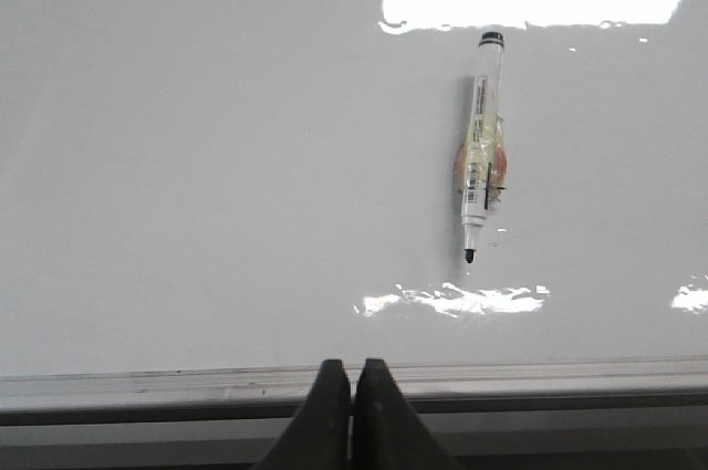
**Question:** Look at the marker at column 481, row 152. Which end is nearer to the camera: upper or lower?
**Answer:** the lower end

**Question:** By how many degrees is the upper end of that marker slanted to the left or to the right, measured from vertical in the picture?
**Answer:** to the right by 4°

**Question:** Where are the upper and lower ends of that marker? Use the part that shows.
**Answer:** column 491, row 32 and column 473, row 263

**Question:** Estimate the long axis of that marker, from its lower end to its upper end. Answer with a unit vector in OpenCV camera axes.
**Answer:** [0.11, -0.98, 0.17]

